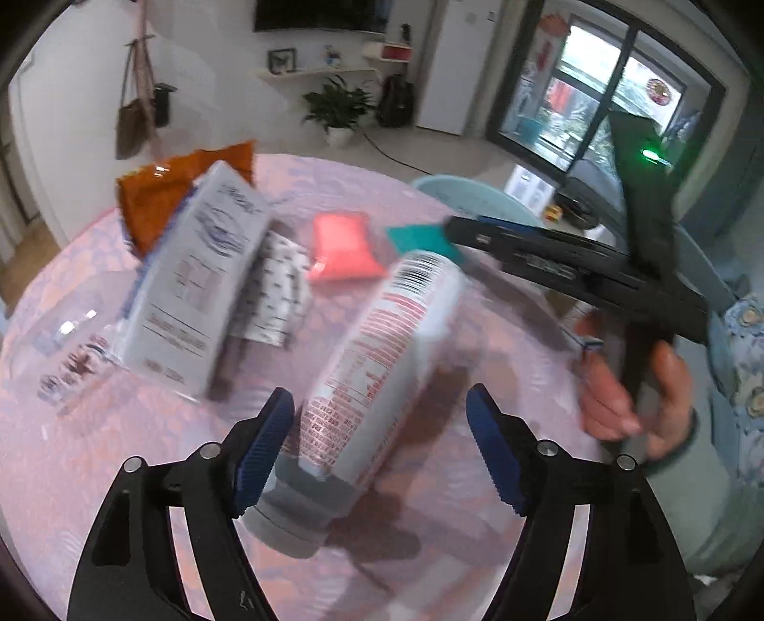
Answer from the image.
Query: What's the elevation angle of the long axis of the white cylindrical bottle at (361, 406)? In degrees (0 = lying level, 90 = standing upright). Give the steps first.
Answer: Ends: upper (443, 256); lower (275, 549)
Axis, lower to upper (right, down, forward): [0.47, -0.78, 0.40]
Up: [0.17, -0.55, -0.82]
Result: 10°
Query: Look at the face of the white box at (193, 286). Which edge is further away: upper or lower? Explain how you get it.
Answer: Normal (right, down, forward): [0.90, -0.08, -0.44]
Result: the upper edge
